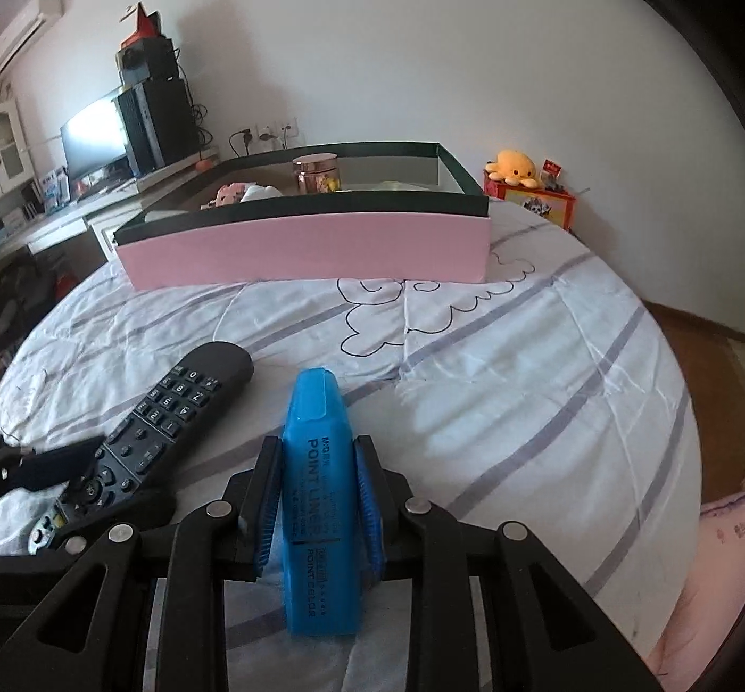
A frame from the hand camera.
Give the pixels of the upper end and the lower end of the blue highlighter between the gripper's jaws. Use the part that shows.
(x=317, y=367) and (x=323, y=637)
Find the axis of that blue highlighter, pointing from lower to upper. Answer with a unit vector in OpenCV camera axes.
(-0.13, -0.73, 0.67)
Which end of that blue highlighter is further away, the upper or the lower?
the upper end
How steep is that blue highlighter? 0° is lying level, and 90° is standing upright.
5 degrees
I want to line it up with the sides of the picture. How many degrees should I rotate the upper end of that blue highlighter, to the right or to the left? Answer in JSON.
{"turn": "right", "degrees": 1}
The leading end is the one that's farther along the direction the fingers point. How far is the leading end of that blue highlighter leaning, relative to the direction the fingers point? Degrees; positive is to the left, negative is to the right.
1
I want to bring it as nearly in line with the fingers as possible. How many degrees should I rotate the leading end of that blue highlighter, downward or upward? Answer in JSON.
{"turn": "down", "degrees": 35}
